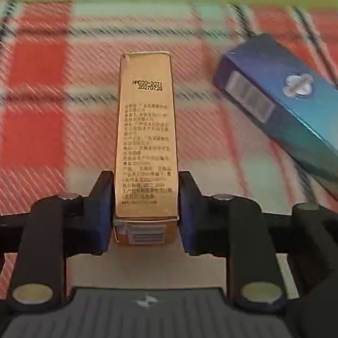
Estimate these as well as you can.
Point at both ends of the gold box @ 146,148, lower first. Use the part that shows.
147,245 and 146,51
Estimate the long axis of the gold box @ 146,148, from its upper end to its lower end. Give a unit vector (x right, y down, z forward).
(0.04, 0.86, -0.52)
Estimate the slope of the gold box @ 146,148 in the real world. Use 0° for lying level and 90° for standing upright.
2°
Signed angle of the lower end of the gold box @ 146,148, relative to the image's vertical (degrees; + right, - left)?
0
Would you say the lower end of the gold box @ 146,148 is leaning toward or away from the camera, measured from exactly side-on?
Toward
